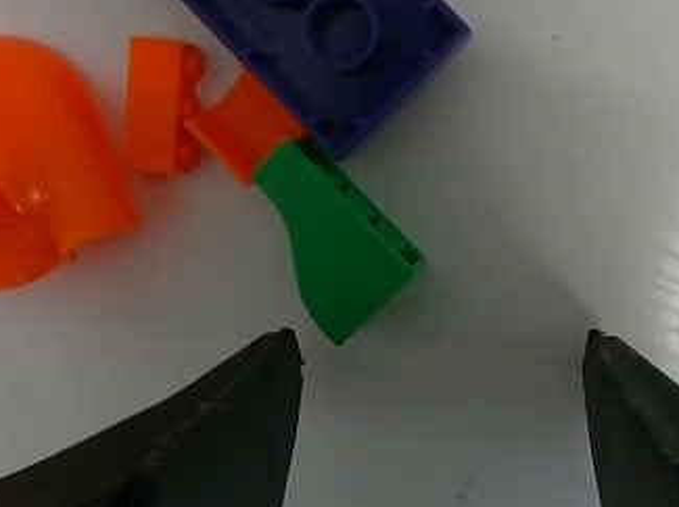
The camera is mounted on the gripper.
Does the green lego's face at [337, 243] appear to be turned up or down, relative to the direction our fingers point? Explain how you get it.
Normal (right, down, forward): (-0.24, 0.15, -0.96)
Fingers: (0.10, -0.77, 0.63)
Result: Up
